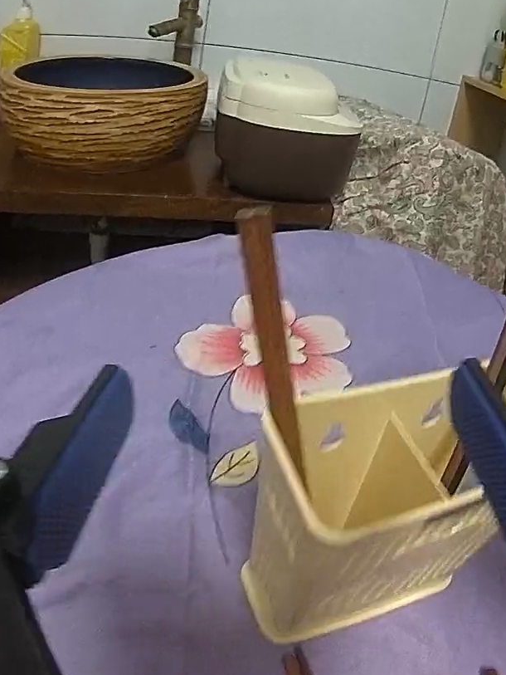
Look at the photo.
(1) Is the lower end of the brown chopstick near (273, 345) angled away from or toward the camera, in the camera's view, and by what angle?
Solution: 29° away from the camera
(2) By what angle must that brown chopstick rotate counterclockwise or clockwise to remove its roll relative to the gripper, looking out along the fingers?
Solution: Turn it 9° clockwise
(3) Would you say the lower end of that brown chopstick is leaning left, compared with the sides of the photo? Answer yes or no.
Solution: No
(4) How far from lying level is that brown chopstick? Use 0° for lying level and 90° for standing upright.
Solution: 67°
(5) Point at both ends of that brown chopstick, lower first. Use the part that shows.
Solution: (299, 484) and (249, 205)
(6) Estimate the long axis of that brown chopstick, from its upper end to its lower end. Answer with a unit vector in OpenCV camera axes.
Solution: [0.17, 0.89, 0.42]
